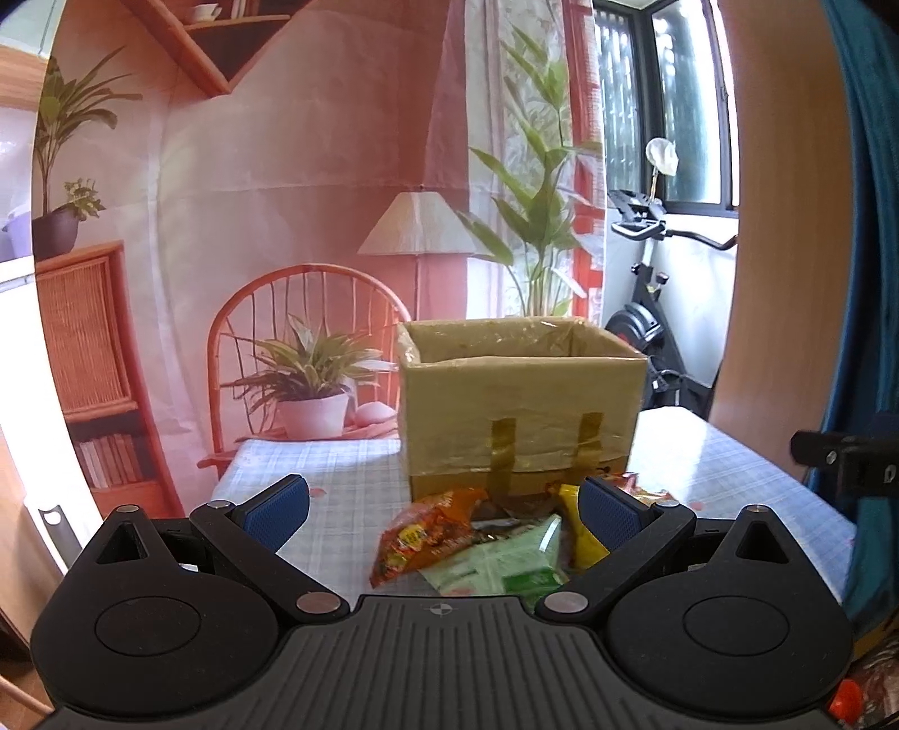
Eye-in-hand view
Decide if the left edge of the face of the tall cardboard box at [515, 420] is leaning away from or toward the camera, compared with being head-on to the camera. Toward the camera.
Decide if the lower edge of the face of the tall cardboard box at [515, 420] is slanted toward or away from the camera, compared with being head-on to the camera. Away from the camera.
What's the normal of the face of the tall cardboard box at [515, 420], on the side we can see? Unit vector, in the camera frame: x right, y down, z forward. x=0.12, y=0.28, z=-0.95
